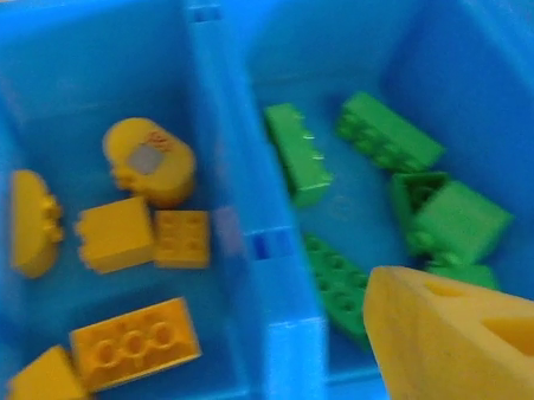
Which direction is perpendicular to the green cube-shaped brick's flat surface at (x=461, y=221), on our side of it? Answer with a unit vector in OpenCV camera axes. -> x=-0.23, y=-0.31, z=-0.92
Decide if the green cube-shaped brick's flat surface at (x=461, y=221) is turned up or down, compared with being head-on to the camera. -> up
